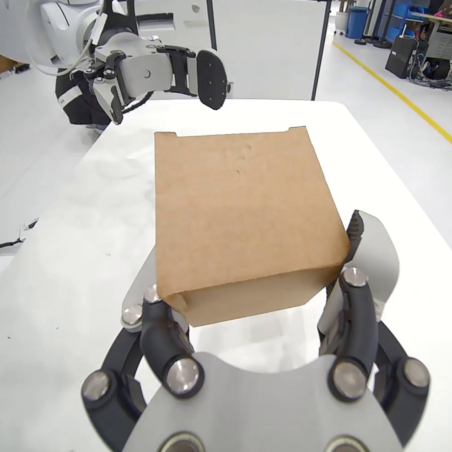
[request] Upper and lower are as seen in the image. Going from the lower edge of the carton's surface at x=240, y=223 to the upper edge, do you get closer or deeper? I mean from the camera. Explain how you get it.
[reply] Normal (right, down, forward): x=-0.04, y=-0.47, z=-0.88
Result: deeper
